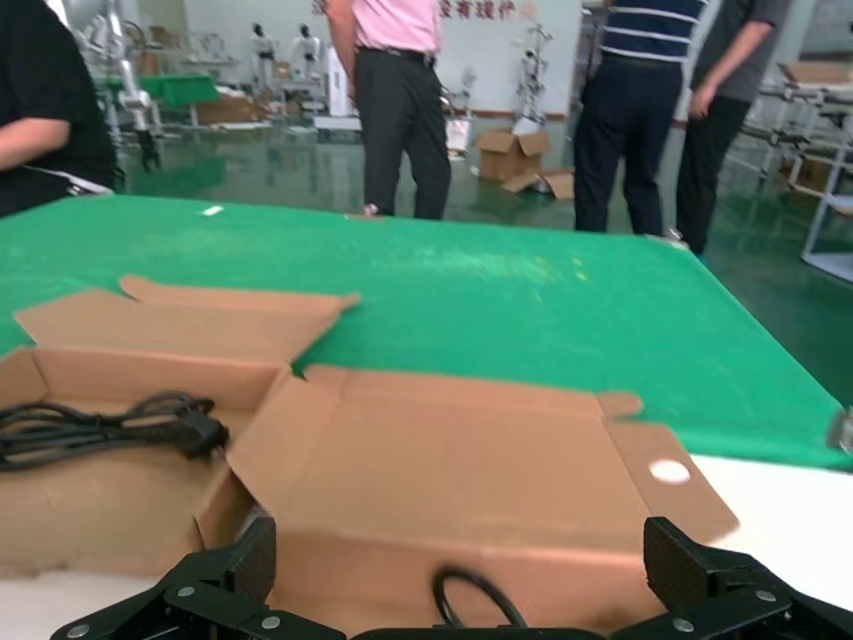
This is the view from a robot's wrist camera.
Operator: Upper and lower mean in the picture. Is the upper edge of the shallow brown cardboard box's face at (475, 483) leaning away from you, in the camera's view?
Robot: yes
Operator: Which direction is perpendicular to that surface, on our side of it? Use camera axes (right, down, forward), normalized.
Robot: x=0.06, y=-0.94, z=-0.34
